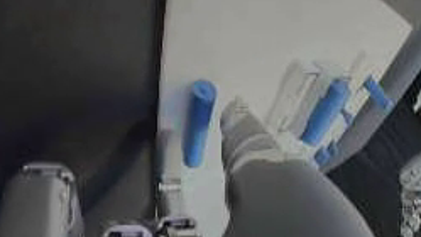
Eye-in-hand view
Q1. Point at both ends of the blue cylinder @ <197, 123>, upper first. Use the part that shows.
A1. <204, 80> and <190, 167>

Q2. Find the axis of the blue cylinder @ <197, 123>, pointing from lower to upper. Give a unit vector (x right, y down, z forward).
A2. (0.19, -0.76, -0.62)

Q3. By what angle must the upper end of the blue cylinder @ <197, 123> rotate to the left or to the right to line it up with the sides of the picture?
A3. turn it 9 degrees to the left

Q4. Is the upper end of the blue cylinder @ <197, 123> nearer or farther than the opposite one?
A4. nearer

